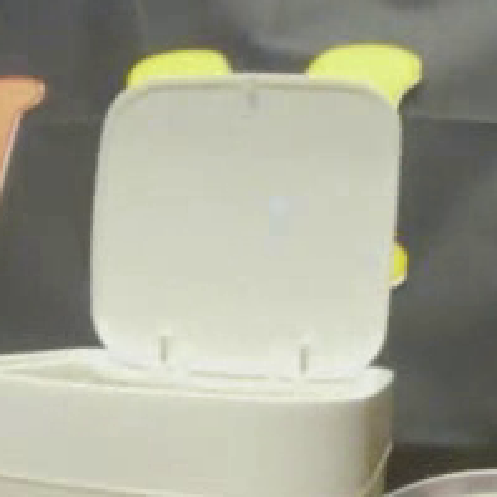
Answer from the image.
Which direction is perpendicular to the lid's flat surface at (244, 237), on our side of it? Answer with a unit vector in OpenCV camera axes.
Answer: (-0.26, -0.02, -0.97)
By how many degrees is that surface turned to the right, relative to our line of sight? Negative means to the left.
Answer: -15
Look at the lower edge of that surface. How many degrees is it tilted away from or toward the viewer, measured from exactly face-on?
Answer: 2 degrees toward
